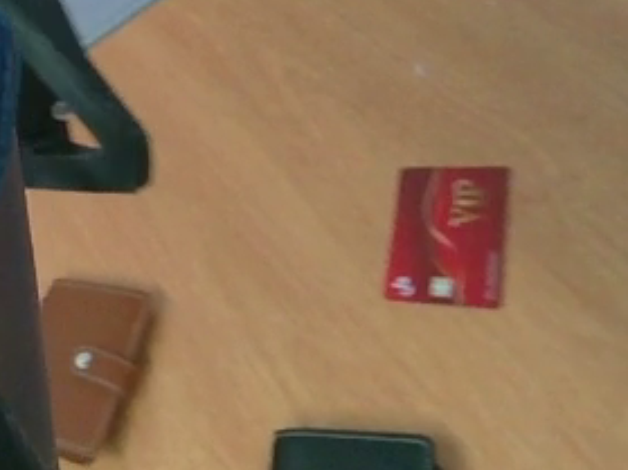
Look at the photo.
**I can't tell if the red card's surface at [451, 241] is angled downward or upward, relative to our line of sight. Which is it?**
Upward

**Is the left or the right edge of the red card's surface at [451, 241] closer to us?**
The right edge

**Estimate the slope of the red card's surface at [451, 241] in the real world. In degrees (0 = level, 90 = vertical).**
0 degrees

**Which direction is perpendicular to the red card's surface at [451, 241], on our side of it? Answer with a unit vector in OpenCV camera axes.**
x=-0.26, y=-0.51, z=-0.82

